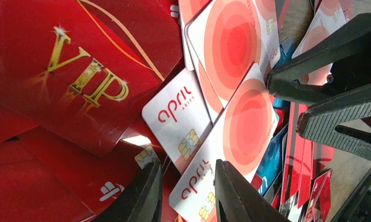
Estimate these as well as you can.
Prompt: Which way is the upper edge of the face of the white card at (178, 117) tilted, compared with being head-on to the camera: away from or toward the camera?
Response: Toward

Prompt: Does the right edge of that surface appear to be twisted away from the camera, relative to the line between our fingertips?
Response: Yes

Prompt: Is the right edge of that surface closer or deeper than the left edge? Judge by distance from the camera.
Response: Deeper

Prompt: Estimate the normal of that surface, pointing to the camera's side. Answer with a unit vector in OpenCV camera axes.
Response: [0.66, 0.17, -0.73]

